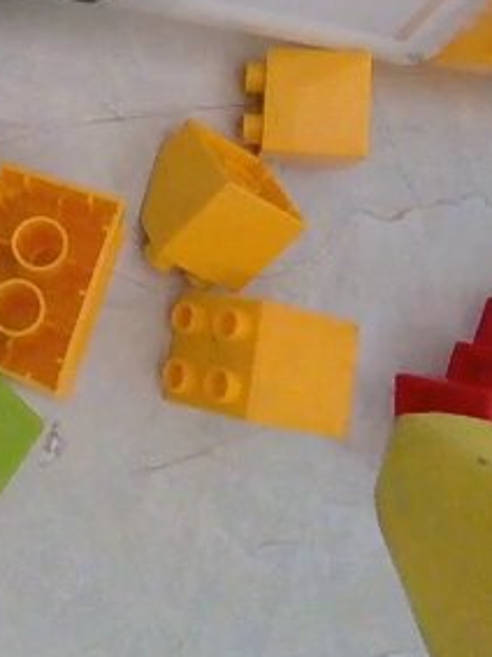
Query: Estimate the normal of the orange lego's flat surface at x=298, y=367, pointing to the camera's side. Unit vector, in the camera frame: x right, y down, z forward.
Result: (0.70, 0.10, -0.70)
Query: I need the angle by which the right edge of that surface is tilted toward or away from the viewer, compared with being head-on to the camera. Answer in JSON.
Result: {"direction": "away", "degrees": 48}
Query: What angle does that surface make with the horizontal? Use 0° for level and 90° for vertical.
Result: 2°
